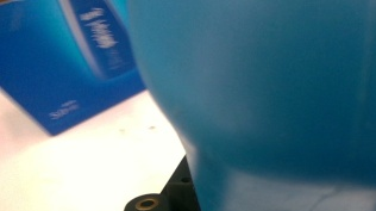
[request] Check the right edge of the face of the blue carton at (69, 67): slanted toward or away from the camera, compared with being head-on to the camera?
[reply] away
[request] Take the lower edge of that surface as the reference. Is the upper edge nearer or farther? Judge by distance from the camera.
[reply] nearer
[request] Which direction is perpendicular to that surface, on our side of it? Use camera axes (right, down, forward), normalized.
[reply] x=0.50, y=0.56, z=-0.66
